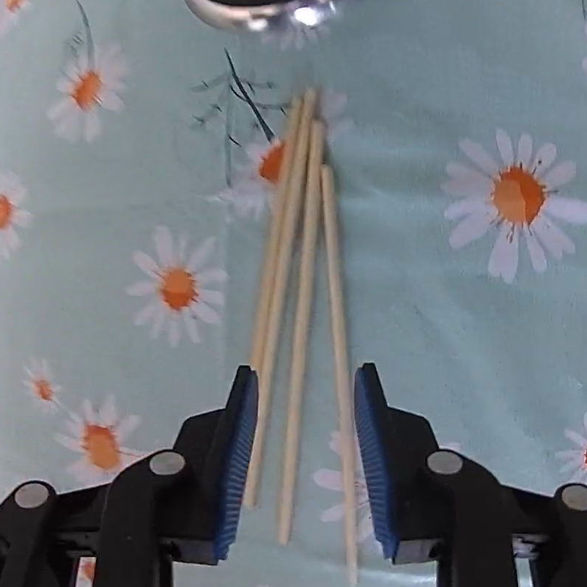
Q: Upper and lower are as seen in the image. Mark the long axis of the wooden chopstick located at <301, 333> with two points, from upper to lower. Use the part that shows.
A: <318, 121> and <283, 544>
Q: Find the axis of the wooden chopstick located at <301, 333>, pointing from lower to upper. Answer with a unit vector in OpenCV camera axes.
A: x=0.08, y=-0.99, z=-0.06
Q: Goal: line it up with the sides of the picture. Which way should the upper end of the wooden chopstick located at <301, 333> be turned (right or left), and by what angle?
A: Turn it left by 5°
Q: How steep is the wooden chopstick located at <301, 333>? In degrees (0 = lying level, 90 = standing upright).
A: 0°
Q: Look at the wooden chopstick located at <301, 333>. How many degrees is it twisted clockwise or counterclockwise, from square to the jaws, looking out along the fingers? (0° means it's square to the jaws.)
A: Clockwise by 5°
